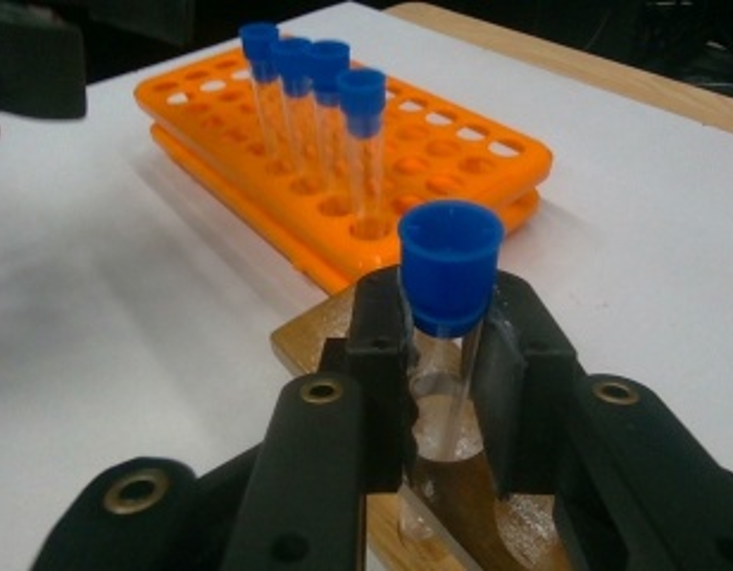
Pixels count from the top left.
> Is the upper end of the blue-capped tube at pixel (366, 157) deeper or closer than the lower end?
closer
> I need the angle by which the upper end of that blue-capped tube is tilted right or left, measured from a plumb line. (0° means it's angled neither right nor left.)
2 degrees right
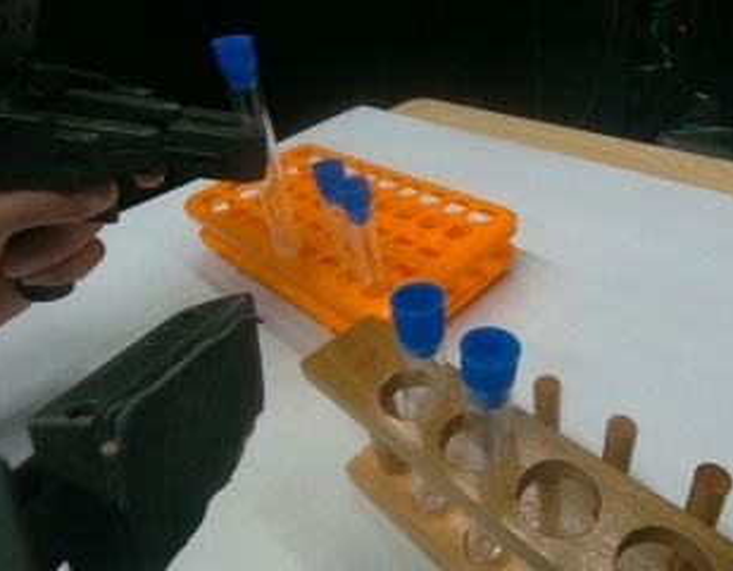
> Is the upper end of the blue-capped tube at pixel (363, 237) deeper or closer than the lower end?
closer
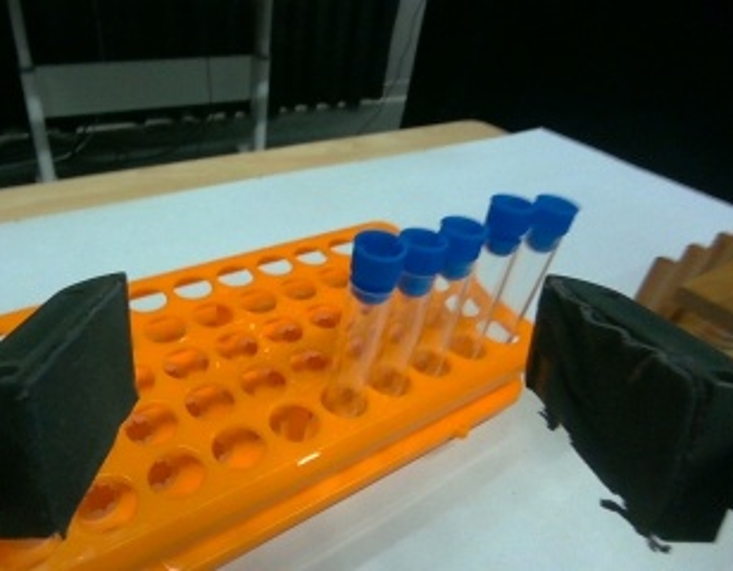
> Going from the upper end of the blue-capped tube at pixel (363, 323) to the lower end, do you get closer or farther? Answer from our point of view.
farther
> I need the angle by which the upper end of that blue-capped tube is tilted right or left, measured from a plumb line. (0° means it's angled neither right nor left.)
1 degree right
